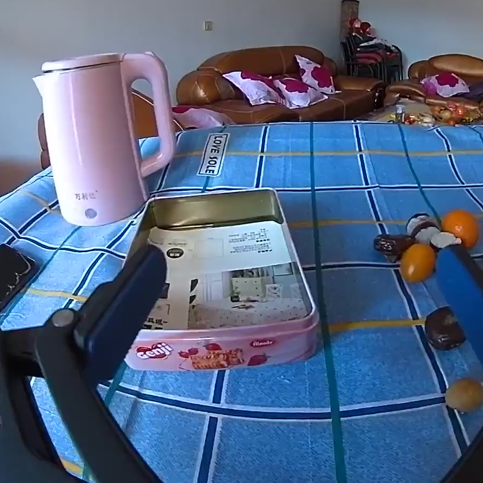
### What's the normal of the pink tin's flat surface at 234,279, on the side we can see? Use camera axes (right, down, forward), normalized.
x=-0.09, y=-0.81, z=-0.58

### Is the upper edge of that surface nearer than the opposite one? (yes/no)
No.

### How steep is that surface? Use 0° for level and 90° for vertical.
1 deg.

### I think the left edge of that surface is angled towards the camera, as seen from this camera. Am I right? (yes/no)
No.

